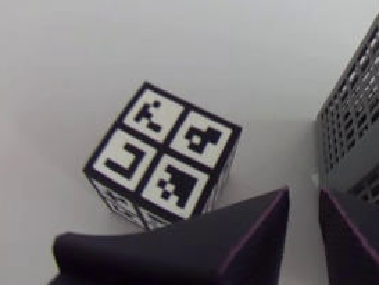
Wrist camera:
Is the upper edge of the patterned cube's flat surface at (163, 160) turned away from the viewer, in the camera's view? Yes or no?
yes
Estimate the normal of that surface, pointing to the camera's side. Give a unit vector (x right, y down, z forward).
(0.02, -0.46, -0.89)
